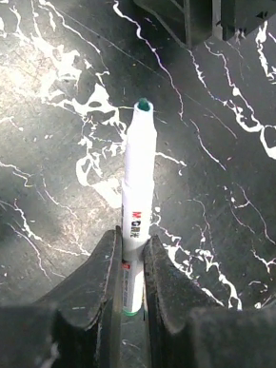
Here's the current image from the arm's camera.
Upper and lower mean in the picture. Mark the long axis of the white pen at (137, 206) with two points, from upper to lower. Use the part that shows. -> (144, 99) and (130, 315)
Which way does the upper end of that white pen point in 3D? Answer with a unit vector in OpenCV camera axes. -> x=0.04, y=-0.73, z=-0.68
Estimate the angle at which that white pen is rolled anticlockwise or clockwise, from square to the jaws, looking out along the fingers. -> 3° clockwise
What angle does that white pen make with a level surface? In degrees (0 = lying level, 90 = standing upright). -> 37°
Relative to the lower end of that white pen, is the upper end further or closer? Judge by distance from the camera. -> closer
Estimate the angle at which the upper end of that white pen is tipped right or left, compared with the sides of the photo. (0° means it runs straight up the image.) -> 4° right
